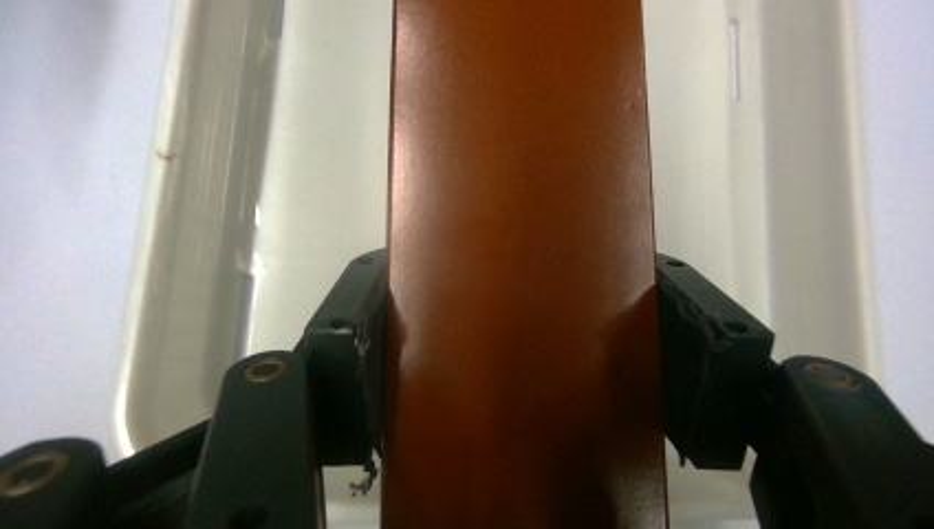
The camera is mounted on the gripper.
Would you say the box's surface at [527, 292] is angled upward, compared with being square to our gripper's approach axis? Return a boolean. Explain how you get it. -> Normal (right, down, forward): (0.00, -0.13, -0.99)
Fingers: (-0.01, -0.31, 0.95)
Result: True
